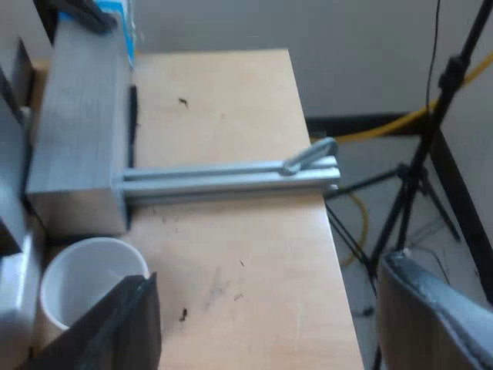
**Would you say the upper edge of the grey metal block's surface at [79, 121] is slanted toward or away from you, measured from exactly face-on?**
Away.

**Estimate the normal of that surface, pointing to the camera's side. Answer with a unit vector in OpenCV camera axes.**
[0.04, -0.60, -0.80]

